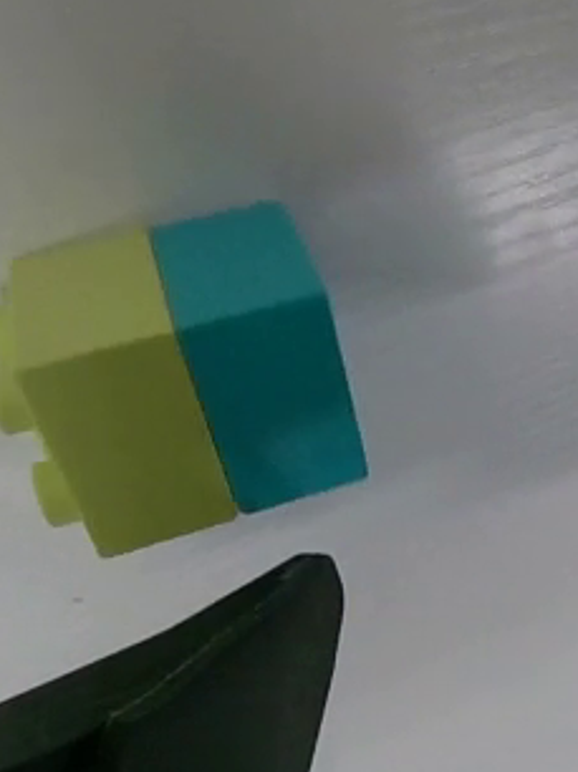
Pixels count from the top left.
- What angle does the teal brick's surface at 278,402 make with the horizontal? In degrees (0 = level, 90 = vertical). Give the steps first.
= Normal (right, down, forward): x=0.21, y=0.46, z=-0.86
Up: x=0.21, y=0.50, z=-0.84
Result: 2°
